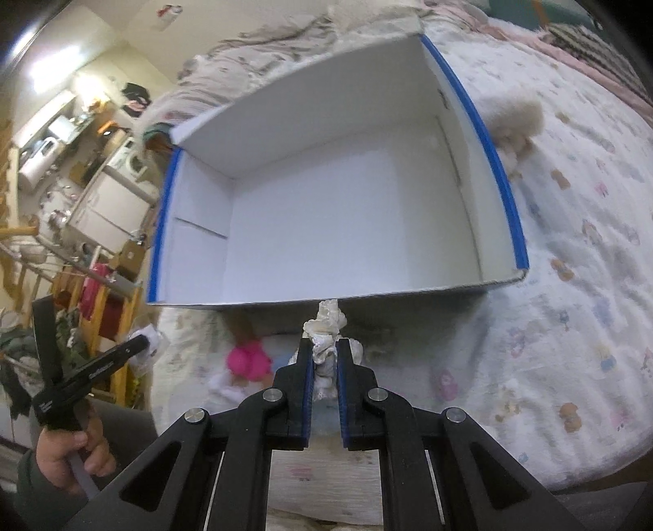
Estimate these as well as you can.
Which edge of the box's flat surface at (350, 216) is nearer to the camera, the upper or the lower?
The lower edge
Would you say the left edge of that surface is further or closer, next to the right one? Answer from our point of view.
Further
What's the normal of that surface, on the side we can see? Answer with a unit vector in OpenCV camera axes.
x=-0.43, y=-0.21, z=-0.87
